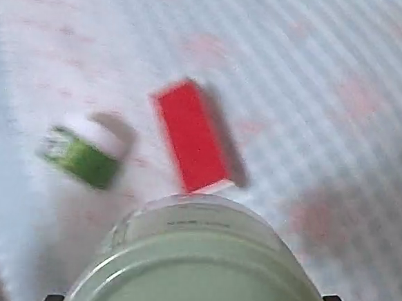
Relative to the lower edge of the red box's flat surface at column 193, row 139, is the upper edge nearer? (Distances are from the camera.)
no
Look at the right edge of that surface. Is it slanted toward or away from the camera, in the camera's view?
toward
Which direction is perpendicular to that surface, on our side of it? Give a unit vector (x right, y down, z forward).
[-0.30, -0.29, -0.91]
